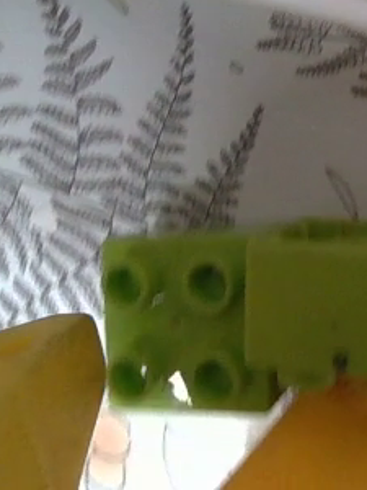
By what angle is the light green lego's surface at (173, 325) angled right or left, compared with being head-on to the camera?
30° left

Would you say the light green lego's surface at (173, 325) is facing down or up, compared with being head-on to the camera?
down

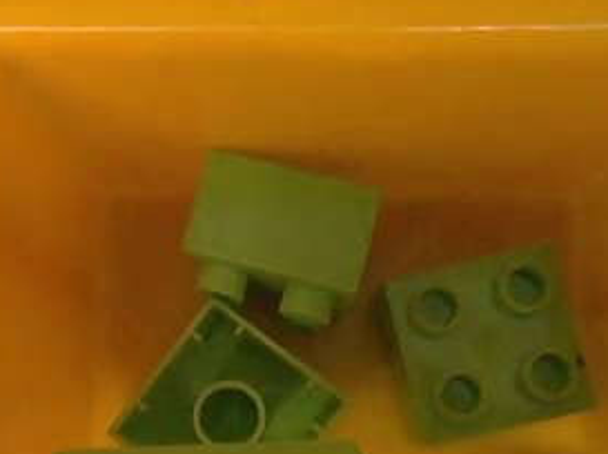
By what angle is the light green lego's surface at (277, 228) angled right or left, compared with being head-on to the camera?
1° right

